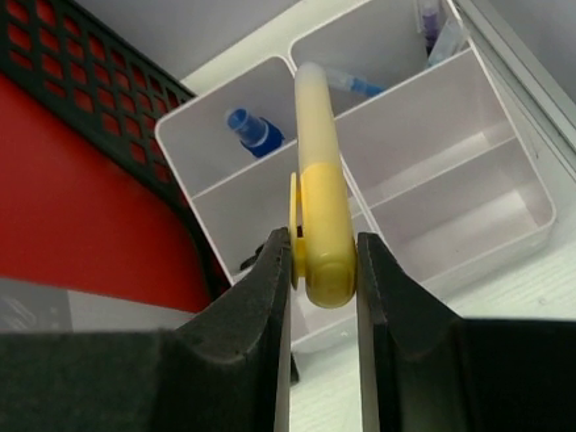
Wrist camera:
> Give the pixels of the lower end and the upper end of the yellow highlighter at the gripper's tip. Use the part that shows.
(329, 307) and (311, 63)
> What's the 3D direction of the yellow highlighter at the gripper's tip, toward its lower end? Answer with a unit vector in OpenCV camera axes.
[0.00, 0.68, -0.73]
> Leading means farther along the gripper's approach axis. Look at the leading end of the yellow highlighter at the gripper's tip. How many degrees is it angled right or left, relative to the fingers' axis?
3 degrees left
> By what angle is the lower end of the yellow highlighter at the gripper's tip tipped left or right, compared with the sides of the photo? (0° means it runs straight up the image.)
4 degrees right
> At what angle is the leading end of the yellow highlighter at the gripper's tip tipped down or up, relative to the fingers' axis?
11 degrees down
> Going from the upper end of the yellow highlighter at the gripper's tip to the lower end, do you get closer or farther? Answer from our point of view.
closer
